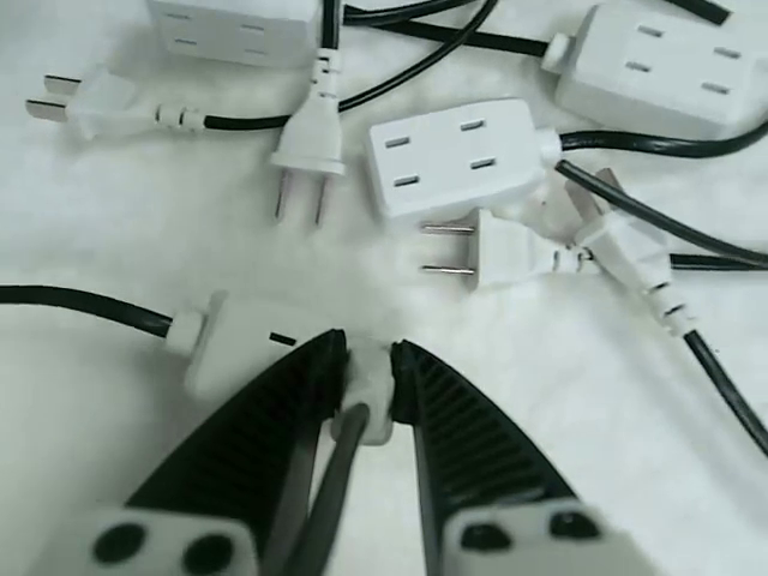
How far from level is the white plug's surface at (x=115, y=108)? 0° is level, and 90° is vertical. 2°
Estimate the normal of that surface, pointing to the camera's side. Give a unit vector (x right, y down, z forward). (0.00, -0.06, -1.00)
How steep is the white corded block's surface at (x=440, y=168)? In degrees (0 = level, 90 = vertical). 3°
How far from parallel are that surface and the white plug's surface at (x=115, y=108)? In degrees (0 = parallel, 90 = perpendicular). 1°
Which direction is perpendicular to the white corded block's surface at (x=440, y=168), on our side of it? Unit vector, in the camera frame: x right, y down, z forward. (0.01, -0.04, -1.00)
